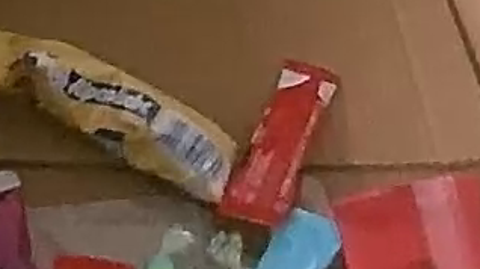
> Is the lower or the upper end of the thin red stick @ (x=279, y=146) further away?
The upper end
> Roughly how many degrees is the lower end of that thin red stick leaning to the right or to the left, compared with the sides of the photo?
25° to the left
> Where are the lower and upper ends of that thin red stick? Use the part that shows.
(x=240, y=229) and (x=316, y=63)
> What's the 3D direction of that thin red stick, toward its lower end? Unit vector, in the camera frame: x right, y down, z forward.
x=-0.33, y=0.65, z=-0.68
